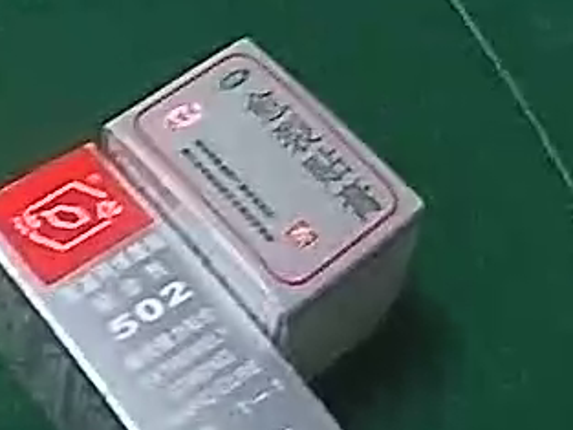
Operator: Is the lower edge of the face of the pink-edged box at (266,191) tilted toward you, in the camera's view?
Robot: Yep.
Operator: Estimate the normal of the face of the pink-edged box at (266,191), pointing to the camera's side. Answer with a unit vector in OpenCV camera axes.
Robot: (0.08, -0.53, -0.85)
